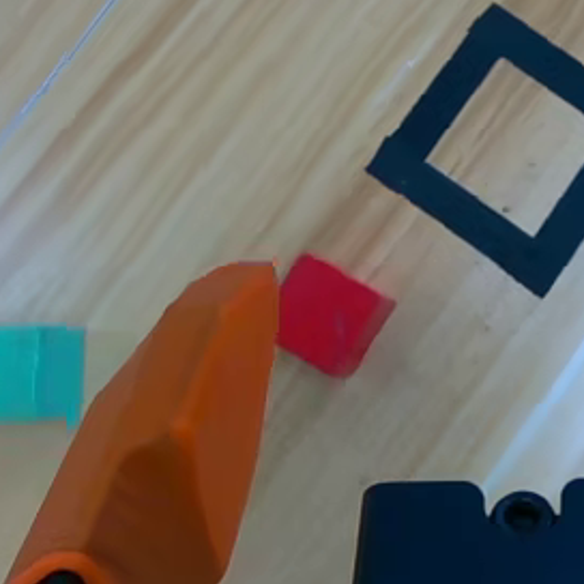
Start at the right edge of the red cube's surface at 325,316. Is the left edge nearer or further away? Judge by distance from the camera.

Further away.

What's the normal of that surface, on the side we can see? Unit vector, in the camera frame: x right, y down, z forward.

x=-0.26, y=-0.08, z=-0.96

